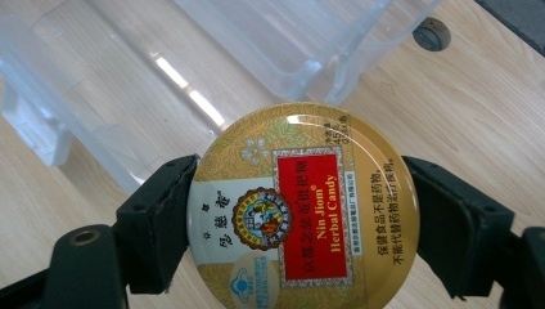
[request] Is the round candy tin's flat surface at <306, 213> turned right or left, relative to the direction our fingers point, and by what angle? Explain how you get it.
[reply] Normal (right, down, forward): [-0.03, -0.12, -0.99]
Fingers: [-0.01, -0.31, 0.95]
Result: left by 3 degrees
